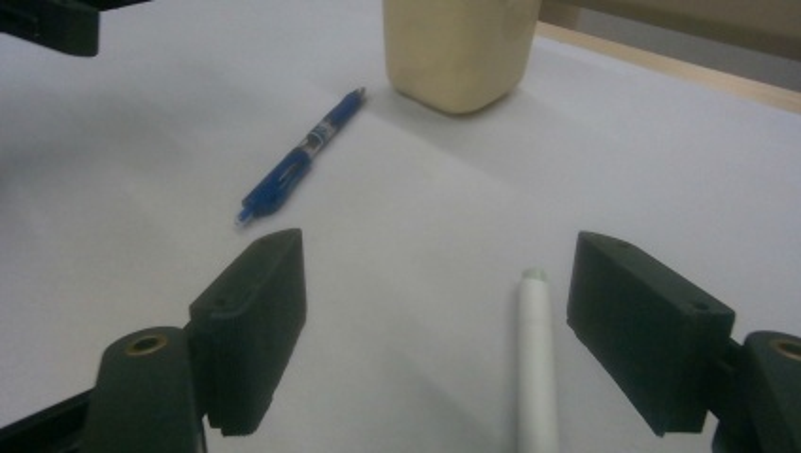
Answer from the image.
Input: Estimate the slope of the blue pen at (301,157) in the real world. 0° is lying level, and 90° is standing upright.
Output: 0°.
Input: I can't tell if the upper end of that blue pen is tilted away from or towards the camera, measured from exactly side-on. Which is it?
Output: Away.
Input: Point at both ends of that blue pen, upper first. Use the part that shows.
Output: (362,88) and (241,227)
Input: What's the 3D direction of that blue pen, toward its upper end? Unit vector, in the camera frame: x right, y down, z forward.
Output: [0.33, -0.67, 0.66]
